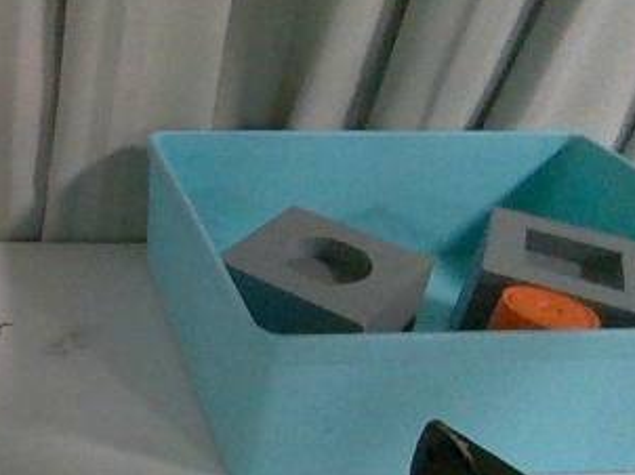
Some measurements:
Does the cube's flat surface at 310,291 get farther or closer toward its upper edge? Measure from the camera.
farther

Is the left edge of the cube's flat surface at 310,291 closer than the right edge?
yes

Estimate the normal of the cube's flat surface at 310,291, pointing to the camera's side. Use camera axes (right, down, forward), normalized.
[0.23, -0.84, -0.50]

